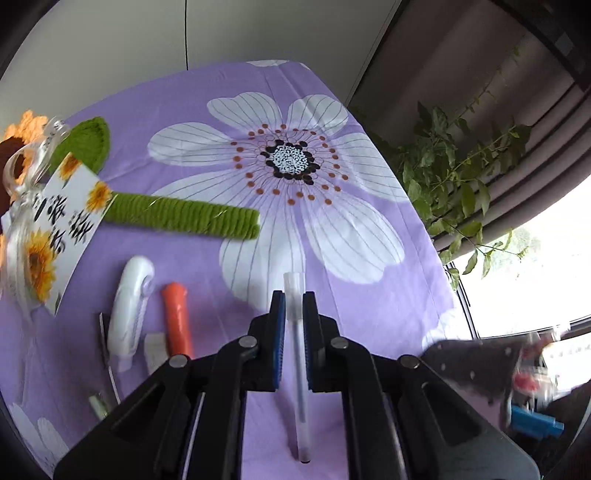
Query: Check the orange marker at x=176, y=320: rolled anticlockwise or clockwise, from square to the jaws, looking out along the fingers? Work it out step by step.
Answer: Ends: upper x=173, y=282; lower x=180, y=358
Axis, lower to upper (right, down, forward): [-0.15, -0.93, 0.33]
Fingers: [-0.01, -0.26, 0.97]
Result: Anticlockwise
